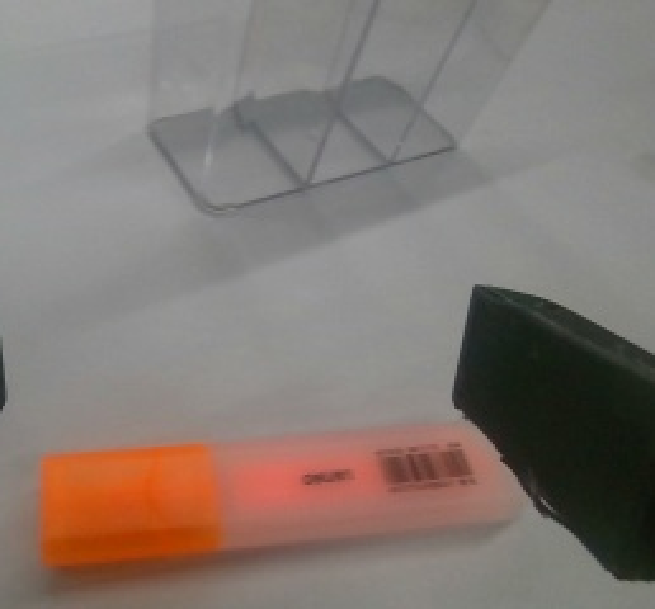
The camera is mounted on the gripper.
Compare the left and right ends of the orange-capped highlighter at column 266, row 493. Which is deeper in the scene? right
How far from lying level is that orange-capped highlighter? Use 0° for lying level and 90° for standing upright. 1°
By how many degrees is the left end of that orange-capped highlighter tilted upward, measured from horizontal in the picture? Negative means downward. -6
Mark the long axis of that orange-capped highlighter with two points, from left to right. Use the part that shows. column 41, row 516 and column 512, row 467
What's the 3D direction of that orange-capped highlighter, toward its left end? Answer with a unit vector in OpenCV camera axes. (-0.91, 0.04, -0.42)
